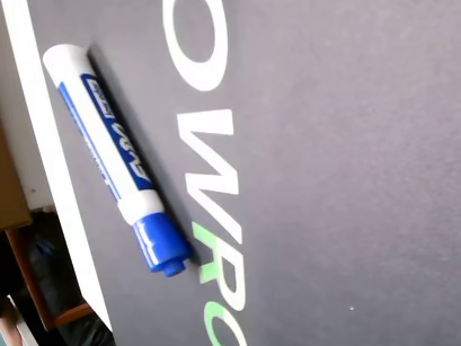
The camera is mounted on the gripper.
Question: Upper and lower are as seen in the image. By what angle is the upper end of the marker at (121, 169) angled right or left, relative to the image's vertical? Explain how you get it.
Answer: Ends: upper (57, 45); lower (178, 272)
Result: 28 degrees left

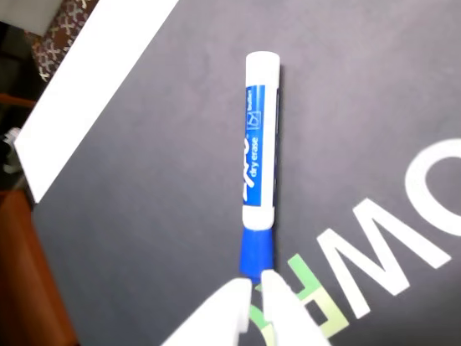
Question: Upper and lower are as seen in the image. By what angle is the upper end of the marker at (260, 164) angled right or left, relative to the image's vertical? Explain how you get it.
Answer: Ends: upper (264, 51); lower (256, 282)
Result: 2 degrees right

